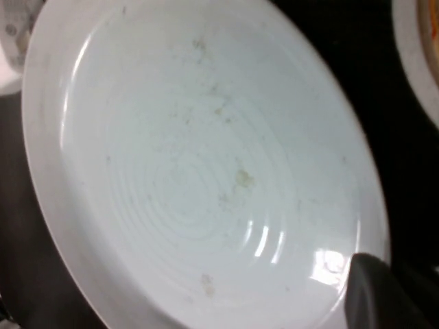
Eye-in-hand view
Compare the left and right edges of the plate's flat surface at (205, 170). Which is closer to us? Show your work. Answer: Normal (right, down, forward): [-0.62, 0.31, -0.72]
Result: right
